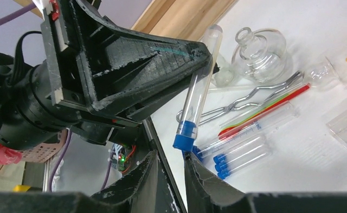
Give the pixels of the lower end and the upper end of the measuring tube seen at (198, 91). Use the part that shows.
(180, 150) and (219, 25)

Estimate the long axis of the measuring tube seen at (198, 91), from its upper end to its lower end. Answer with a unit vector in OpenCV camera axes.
x=-0.30, y=0.95, z=-0.11

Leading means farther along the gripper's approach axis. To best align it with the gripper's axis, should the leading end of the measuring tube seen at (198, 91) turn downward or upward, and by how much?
Turn it down by 39 degrees.

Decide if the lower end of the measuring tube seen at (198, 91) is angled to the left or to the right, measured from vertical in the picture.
Left.

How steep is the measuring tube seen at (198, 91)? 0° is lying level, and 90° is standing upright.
6 degrees.

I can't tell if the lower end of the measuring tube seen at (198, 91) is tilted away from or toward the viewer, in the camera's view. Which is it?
Toward.

